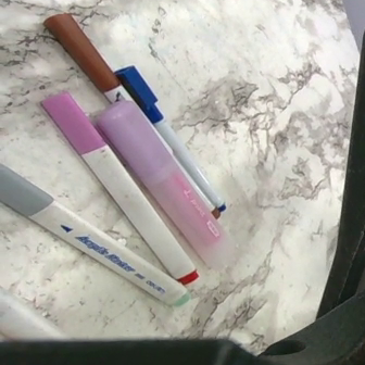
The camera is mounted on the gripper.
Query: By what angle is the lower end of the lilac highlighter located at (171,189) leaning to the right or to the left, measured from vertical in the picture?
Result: 36° right
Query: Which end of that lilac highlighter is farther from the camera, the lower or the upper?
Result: lower
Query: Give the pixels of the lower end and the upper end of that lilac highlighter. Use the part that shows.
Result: (226,265) and (110,105)
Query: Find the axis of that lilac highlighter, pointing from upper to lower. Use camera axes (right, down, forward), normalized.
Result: (0.49, 0.80, 0.35)
